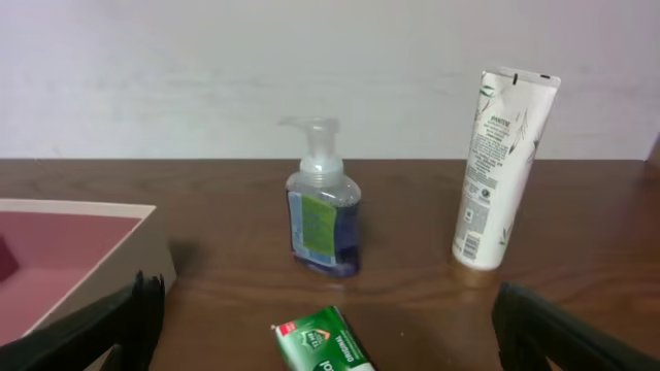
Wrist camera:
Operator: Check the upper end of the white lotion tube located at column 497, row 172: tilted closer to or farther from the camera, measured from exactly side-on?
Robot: Closer to the camera.
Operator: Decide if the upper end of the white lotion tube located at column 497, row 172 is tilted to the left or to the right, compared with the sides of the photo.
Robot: To the right.
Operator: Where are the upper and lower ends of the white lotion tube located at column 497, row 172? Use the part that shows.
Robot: column 519, row 68 and column 475, row 269
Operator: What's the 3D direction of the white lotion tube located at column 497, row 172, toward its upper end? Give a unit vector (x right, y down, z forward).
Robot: (0.01, -0.92, -0.40)
